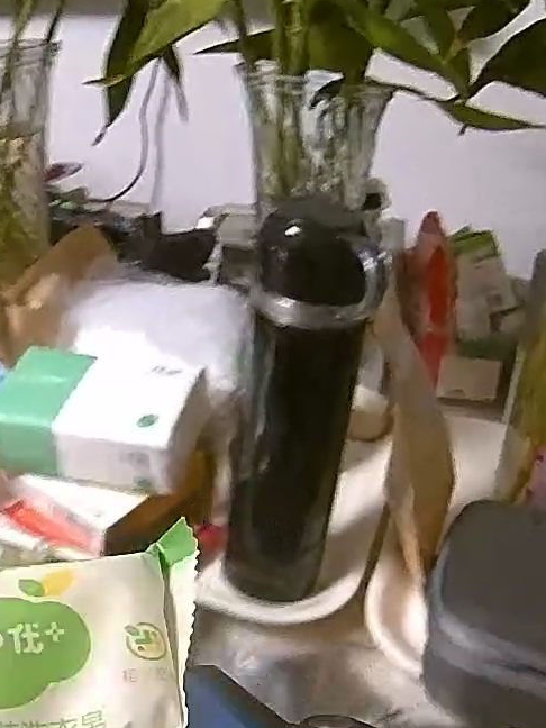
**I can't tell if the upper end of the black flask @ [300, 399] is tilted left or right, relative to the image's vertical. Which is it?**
right

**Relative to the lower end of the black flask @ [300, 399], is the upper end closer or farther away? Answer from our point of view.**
closer

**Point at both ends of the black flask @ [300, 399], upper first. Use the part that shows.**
[326, 196] and [263, 600]

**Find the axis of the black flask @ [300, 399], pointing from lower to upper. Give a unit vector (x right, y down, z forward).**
[0.12, -0.87, -0.47]

